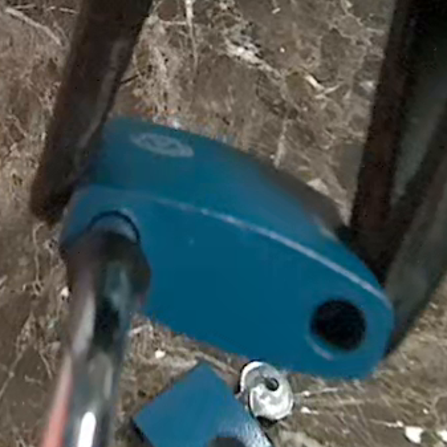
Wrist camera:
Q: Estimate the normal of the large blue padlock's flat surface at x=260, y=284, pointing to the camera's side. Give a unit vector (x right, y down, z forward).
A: [0.07, 0.37, -0.92]
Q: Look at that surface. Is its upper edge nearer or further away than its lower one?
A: nearer
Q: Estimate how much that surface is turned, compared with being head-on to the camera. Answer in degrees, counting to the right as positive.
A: 6
